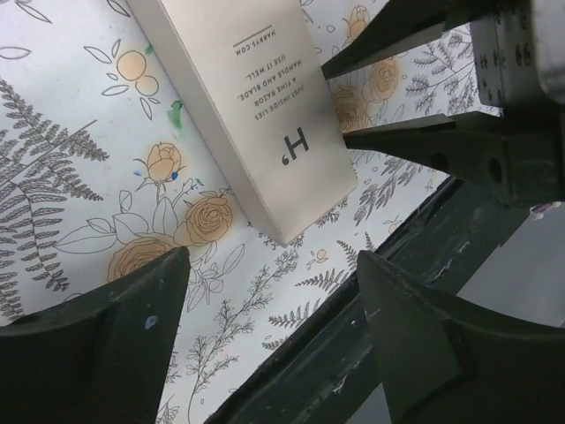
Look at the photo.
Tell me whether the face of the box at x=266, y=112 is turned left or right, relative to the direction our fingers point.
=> Right.
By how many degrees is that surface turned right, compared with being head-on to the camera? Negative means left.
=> 30
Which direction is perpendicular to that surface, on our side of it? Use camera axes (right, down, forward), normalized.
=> x=0.54, y=0.26, z=-0.80
